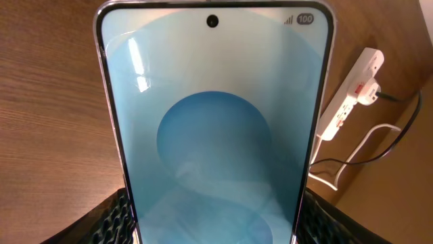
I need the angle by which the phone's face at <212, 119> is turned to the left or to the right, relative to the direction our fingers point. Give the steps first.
Normal (right, down, forward): [-0.02, 0.35, -0.94]
Fingers: [0.01, -0.44, 0.90]
Result: 1° to the left
